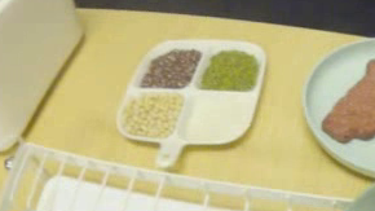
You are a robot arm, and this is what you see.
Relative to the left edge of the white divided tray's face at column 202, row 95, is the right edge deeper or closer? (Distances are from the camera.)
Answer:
closer
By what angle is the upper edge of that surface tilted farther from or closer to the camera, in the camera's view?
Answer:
44 deg farther
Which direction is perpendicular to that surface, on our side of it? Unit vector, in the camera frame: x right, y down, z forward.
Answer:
[-0.21, -0.66, -0.72]
